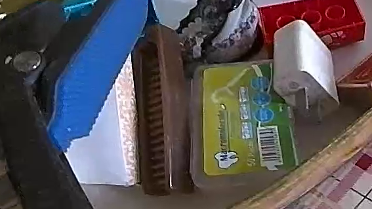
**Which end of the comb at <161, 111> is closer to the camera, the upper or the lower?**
Lower.

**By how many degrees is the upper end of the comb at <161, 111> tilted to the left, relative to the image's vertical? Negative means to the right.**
5

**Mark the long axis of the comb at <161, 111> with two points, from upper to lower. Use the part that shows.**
<156, 24> and <171, 196>

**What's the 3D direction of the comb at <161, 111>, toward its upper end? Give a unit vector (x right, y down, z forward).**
[-0.07, -0.94, 0.33]

